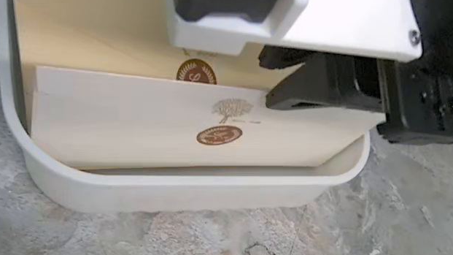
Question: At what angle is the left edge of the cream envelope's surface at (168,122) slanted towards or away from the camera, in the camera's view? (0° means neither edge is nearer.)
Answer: 7° towards

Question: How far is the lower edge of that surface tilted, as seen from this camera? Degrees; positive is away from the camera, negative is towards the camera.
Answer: 56

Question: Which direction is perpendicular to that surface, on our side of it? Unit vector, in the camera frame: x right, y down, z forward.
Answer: x=0.12, y=0.83, z=-0.54

